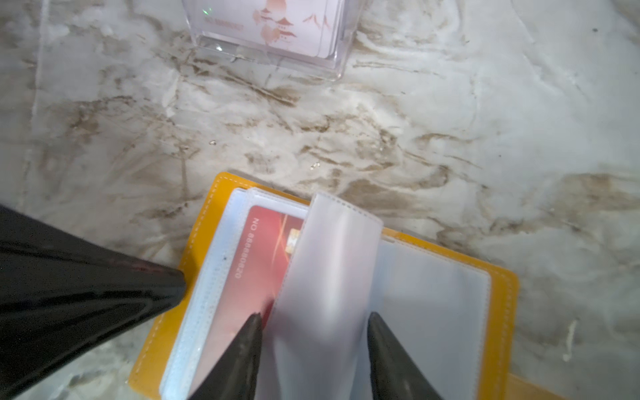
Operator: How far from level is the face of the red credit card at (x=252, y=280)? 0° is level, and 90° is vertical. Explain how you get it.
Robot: Normal (right, down, forward): x=-0.06, y=-0.25, z=-0.97
Up: x=-0.02, y=-0.26, z=-0.97
Result: 3 degrees
